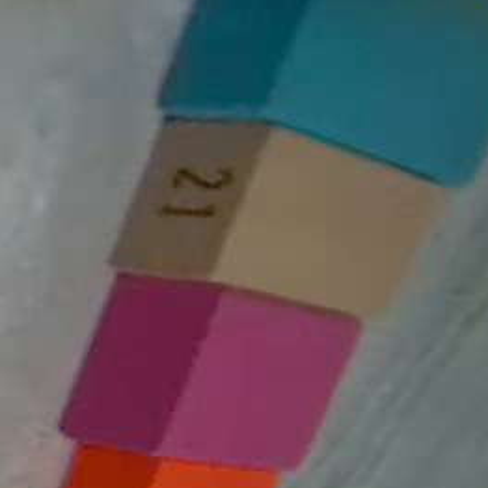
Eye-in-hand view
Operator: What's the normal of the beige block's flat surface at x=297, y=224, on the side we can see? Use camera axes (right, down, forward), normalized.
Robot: (0.92, 0.20, -0.34)
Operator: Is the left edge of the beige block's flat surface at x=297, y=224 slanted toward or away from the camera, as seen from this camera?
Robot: toward
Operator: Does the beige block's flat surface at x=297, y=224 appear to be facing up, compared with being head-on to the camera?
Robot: no
